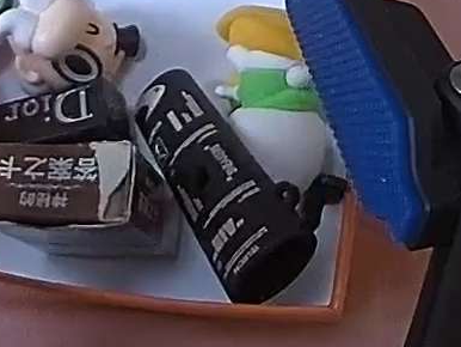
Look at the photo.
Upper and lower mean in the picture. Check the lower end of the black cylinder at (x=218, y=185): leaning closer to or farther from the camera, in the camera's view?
closer
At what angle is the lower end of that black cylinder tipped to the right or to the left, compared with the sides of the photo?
33 degrees right
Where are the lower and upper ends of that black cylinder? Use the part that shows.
(x=287, y=289) and (x=152, y=79)
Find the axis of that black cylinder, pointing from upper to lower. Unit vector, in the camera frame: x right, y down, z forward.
(0.35, 0.54, -0.77)
